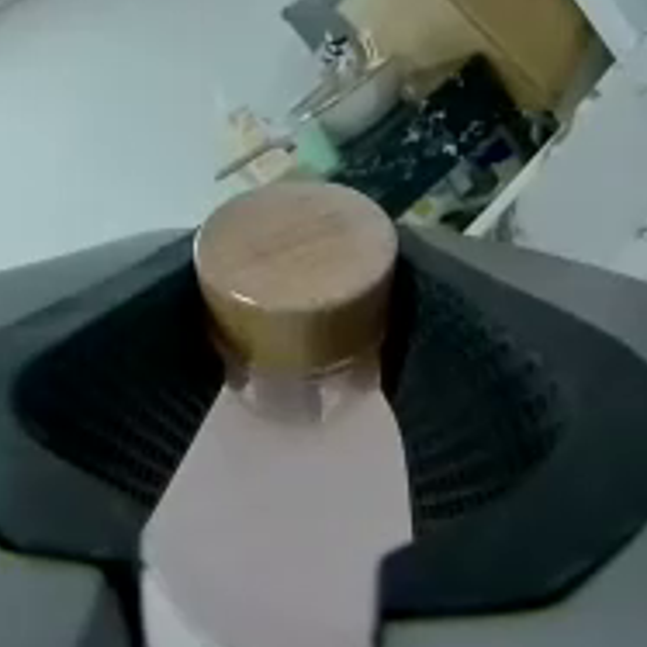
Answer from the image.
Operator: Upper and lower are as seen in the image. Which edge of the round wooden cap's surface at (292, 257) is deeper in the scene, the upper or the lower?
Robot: the upper edge
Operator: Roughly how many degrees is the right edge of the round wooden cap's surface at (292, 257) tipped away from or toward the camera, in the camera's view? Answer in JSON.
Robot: {"direction": "toward", "degrees": 3}
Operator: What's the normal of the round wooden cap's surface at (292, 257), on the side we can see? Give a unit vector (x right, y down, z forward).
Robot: x=0.00, y=-0.47, z=-0.88
